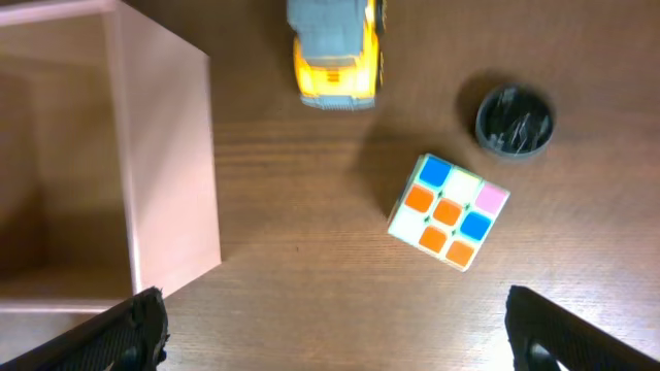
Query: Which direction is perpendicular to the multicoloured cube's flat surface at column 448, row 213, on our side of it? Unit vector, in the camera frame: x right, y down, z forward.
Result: x=-0.16, y=0.05, z=-0.99
